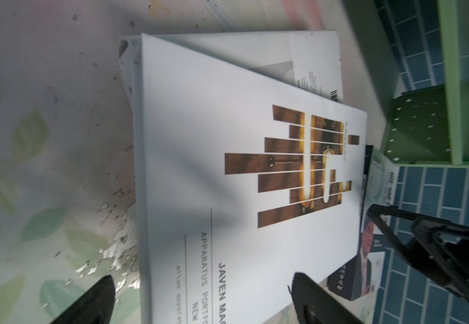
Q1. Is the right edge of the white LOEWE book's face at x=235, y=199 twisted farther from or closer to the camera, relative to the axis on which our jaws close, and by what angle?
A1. farther from the camera by 33°

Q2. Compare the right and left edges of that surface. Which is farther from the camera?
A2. the right edge

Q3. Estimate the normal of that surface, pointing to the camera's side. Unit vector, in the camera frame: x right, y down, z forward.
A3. x=0.68, y=-0.03, z=-0.73

